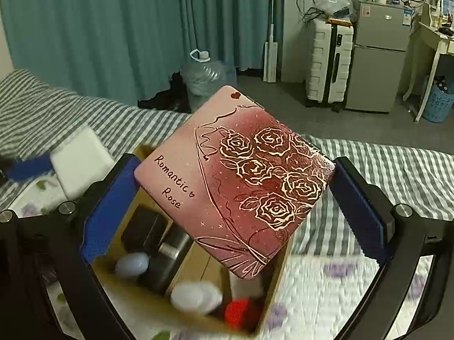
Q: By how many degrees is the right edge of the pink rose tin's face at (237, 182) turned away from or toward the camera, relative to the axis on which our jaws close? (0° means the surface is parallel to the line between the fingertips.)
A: 1 degree away from the camera.
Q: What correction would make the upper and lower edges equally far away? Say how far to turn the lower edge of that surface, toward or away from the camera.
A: Turn it 12 degrees away from the camera.
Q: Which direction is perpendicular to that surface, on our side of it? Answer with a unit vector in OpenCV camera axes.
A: x=-0.01, y=-0.26, z=-0.97
